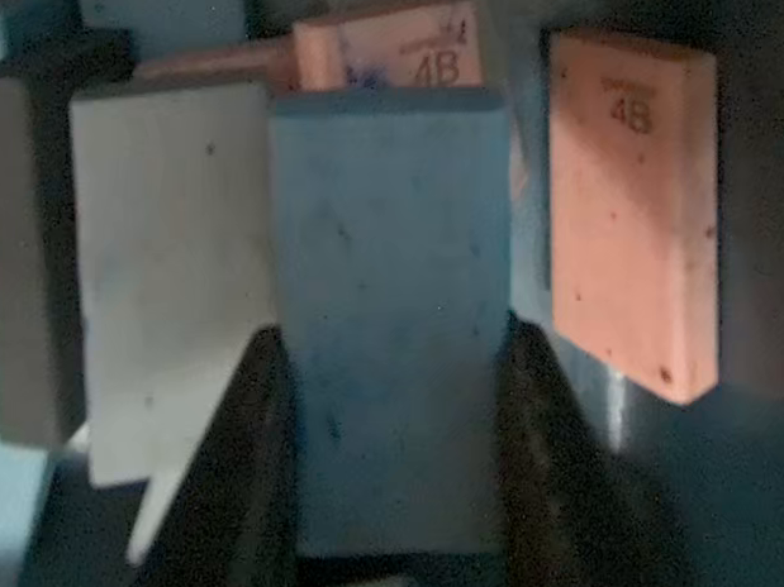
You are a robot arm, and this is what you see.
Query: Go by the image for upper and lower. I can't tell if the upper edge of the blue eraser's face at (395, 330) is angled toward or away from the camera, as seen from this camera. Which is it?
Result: toward
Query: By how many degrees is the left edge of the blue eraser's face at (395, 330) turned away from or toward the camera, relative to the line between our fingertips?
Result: toward by 1 degree
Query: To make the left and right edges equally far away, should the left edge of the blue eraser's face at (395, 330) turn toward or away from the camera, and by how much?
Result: 0 degrees
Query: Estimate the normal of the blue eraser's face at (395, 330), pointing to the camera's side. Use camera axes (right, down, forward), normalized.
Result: [-0.01, 0.48, -0.88]
